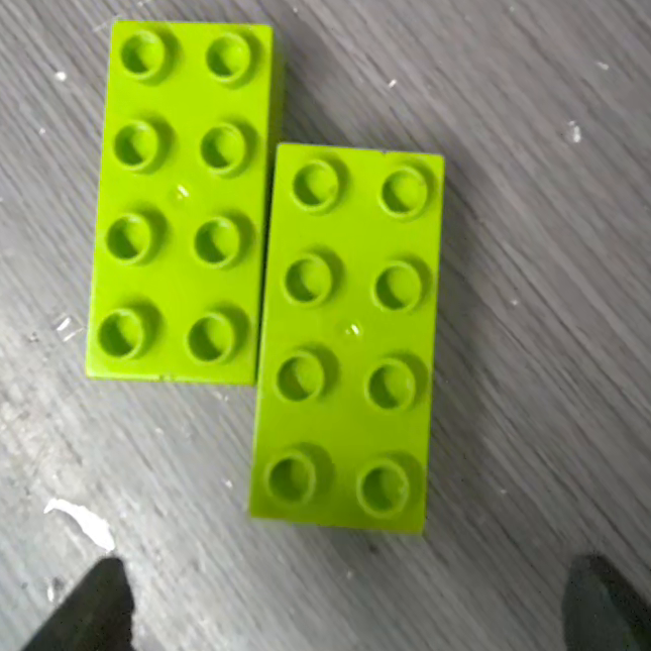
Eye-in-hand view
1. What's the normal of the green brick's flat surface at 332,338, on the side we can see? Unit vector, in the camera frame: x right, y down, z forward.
[-0.06, 0.04, -1.00]
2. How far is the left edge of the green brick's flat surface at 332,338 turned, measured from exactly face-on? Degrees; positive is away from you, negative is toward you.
3
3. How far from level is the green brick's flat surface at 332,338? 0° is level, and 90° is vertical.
1°
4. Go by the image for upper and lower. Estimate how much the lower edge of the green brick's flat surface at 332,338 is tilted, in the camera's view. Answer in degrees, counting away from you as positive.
4
